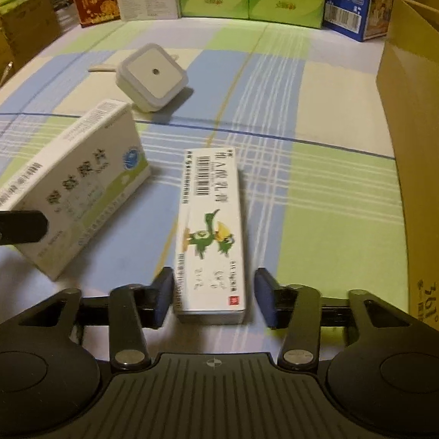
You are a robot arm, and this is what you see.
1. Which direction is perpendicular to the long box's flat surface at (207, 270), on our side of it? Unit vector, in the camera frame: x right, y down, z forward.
x=-0.05, y=-0.47, z=-0.88
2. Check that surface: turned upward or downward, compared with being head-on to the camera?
Up
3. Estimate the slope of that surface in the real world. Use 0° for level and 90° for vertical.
4 degrees
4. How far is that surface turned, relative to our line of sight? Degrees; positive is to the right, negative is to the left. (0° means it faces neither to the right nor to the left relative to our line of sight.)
-5
